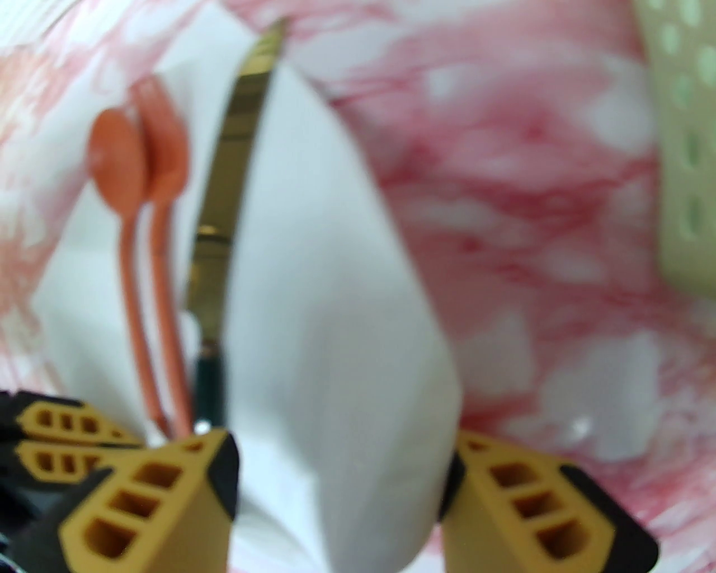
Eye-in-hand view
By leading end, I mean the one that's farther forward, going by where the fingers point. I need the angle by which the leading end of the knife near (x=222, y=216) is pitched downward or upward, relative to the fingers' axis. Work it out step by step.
Ends: upper (x=270, y=16); lower (x=201, y=424)
Axis, lower to upper (right, down, forward): (0.19, -0.97, -0.14)
Fingers: (-0.05, -0.50, 0.87)
Result: 69° up
